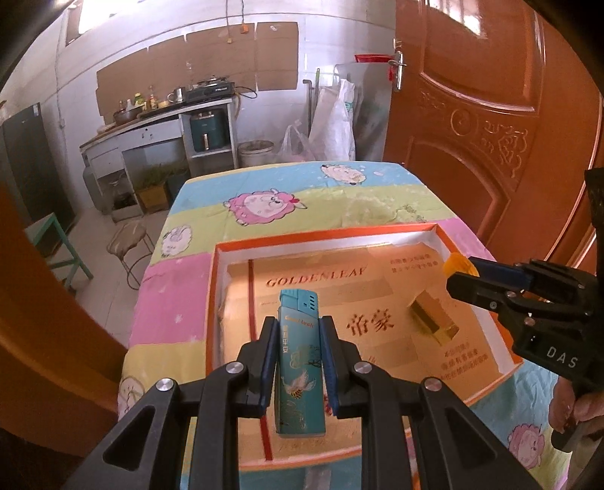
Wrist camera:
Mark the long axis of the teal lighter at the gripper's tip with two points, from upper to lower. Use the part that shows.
(297, 289) and (301, 436)
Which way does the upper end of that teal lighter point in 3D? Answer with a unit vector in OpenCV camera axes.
[-0.03, -0.78, 0.63]
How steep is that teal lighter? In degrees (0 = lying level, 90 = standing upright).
10°
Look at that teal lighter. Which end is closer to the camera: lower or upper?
The lower end
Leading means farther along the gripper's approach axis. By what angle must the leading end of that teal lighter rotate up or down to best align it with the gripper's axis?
Turn it down by 40°
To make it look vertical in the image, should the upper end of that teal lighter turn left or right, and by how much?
Turn it right by 2°
